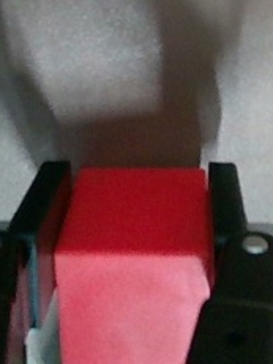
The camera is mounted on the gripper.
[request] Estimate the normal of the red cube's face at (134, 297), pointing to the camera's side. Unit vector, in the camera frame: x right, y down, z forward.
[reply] x=-0.07, y=0.54, z=-0.84
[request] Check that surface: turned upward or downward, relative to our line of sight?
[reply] Downward
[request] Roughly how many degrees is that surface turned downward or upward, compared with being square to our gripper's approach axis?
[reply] Downward by 10°
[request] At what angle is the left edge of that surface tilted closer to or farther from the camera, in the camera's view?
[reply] Farther from the camera by 6°
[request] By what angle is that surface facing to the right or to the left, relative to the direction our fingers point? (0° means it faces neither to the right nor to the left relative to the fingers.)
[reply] To the left by 1°
